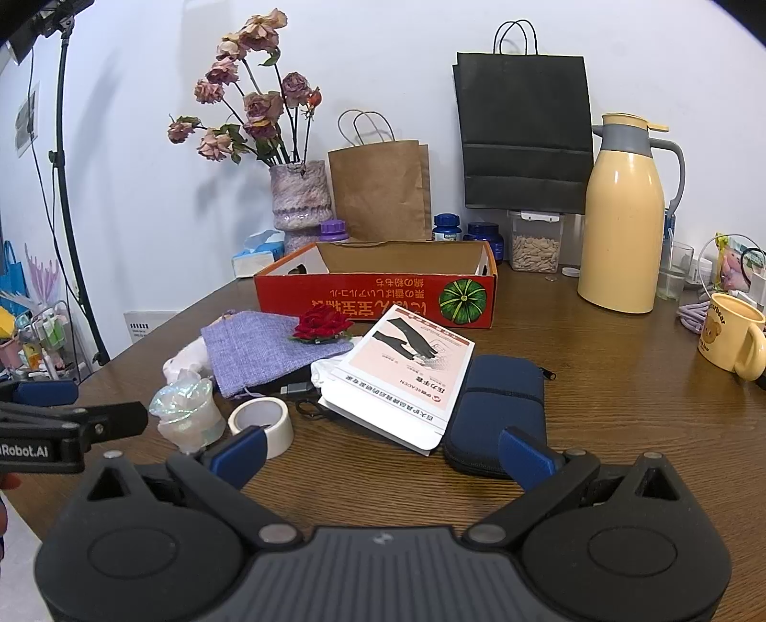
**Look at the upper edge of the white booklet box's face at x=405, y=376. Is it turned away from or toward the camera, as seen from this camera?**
Away from the camera.

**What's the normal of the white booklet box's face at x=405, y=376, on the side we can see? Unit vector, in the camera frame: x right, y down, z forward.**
[0.27, -0.83, -0.49]

